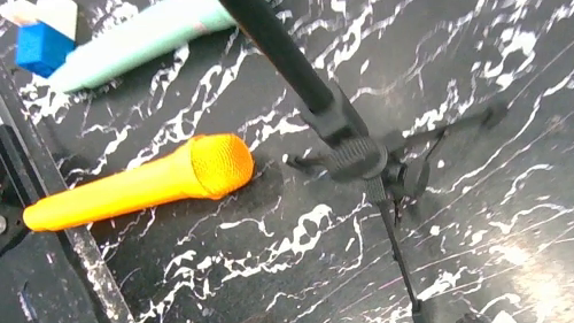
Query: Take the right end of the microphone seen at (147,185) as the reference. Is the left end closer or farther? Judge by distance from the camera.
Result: Farther
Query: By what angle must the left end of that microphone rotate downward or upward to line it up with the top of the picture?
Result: Turn it upward by 17 deg
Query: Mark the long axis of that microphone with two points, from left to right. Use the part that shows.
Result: (25,223) and (250,154)
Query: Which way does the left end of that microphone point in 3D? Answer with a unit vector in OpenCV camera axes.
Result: (-0.85, 0.26, 0.45)
